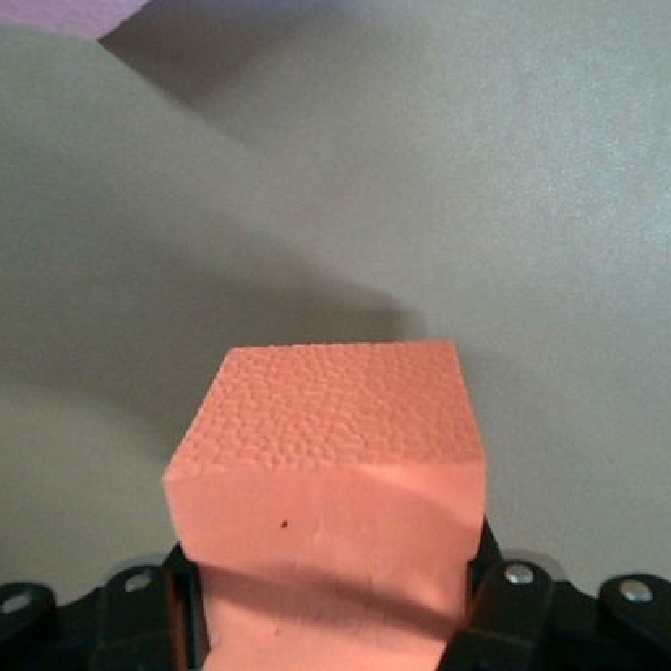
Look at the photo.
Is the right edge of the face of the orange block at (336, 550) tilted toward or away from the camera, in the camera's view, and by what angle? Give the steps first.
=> Normal (right, down, forward): [-0.07, 0.38, -0.92]
Result: 4° toward
